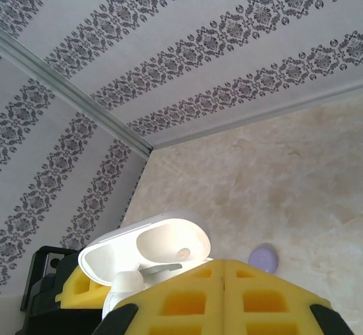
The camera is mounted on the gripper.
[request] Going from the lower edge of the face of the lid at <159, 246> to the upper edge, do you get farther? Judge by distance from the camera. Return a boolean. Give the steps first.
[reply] Normal (right, down, forward): (-0.34, 0.41, -0.85)
Result: False
